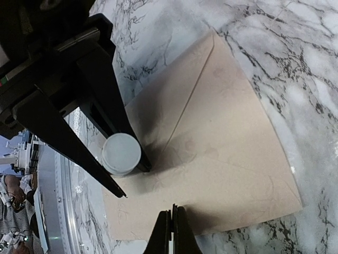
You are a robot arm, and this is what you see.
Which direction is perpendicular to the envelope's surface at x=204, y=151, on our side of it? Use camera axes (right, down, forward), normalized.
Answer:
x=-0.68, y=-0.16, z=-0.72
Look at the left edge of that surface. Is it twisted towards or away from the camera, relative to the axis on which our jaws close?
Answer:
Away from the camera
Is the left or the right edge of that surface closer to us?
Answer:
The right edge
